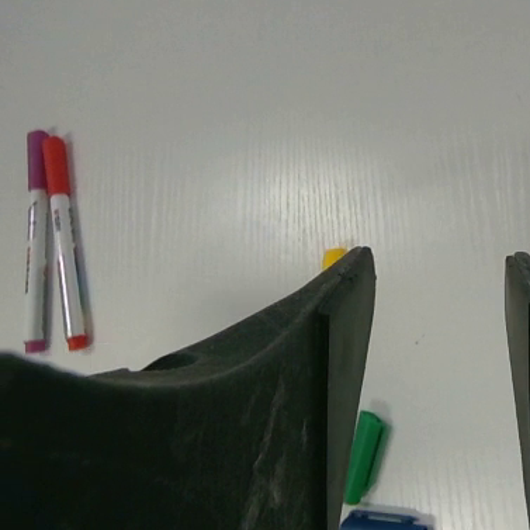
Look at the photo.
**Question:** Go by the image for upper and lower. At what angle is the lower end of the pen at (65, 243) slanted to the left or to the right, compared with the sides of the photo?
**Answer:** Right by 6 degrees

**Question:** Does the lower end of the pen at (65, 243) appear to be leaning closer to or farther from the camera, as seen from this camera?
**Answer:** Closer

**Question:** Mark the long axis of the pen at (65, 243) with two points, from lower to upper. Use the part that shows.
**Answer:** (76, 350) and (53, 136)

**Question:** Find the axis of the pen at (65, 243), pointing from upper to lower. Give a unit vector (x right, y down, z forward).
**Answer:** (0.21, 0.94, -0.26)

